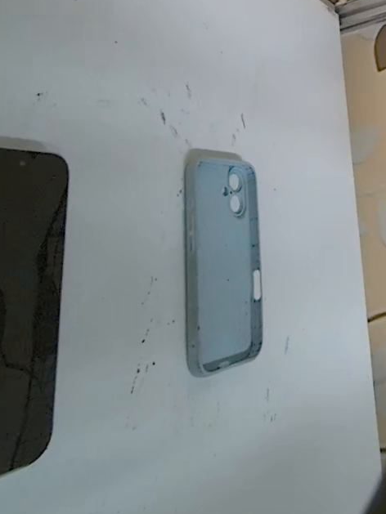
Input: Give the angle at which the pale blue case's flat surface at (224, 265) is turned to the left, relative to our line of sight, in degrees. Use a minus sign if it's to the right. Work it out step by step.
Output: Normal (right, down, forward): x=0.77, y=-0.13, z=-0.63
Result: -53
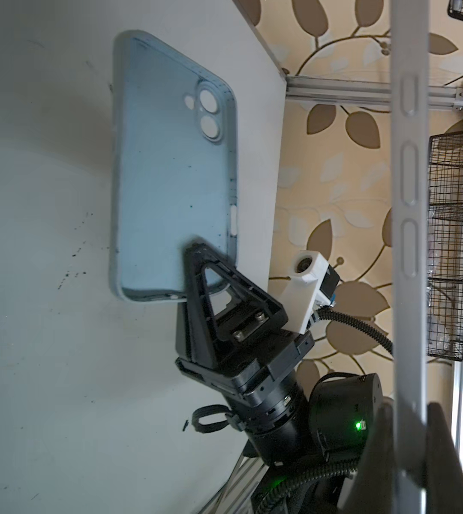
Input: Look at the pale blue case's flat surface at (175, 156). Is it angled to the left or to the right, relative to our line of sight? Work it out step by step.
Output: Normal (right, down, forward): x=0.66, y=0.10, z=-0.74
Result: to the right
